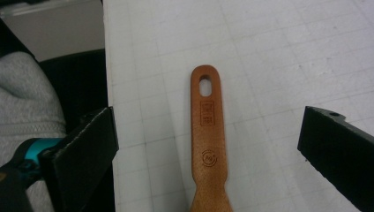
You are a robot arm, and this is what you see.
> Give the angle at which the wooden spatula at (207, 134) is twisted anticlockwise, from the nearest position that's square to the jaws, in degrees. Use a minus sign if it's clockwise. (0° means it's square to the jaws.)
1
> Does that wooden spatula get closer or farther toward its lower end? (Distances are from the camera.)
Closer.
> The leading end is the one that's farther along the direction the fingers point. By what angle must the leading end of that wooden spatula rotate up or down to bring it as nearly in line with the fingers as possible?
Turn it 47° down.
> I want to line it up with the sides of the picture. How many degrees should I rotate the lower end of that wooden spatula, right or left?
Turn it 3° left.
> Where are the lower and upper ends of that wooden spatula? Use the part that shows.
(212, 211) and (203, 65)
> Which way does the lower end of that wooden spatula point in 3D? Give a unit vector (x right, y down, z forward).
(0.01, 0.90, -0.43)
